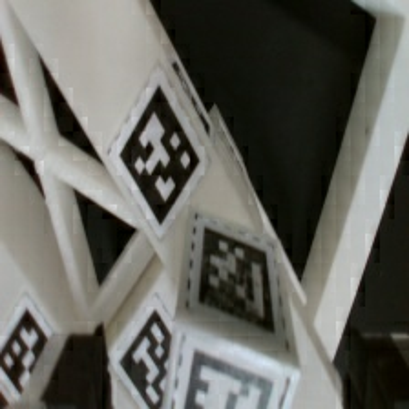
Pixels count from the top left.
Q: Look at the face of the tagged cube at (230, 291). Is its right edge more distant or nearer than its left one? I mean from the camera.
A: More distant
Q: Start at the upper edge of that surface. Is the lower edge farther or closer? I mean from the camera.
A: Closer
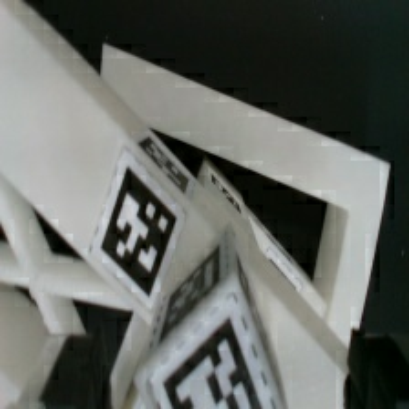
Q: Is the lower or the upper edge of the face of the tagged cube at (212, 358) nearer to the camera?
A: Upper
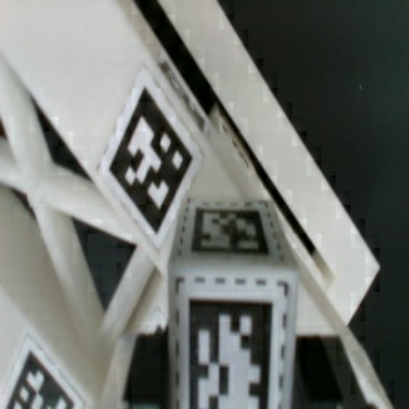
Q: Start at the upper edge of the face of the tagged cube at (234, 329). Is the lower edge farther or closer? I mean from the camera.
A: Farther
